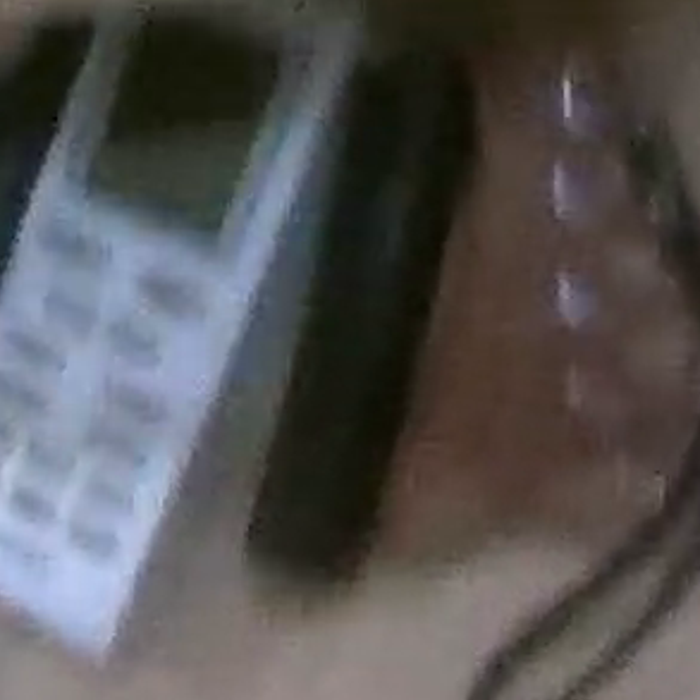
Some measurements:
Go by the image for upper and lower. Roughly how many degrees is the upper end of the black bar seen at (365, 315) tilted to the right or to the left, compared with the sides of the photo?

13° to the right

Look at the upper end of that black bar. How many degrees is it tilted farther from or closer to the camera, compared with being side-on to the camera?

10° closer to the camera

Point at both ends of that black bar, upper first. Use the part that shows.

(425, 42) and (300, 585)

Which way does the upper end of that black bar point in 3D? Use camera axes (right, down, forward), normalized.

(0.21, -0.96, -0.19)

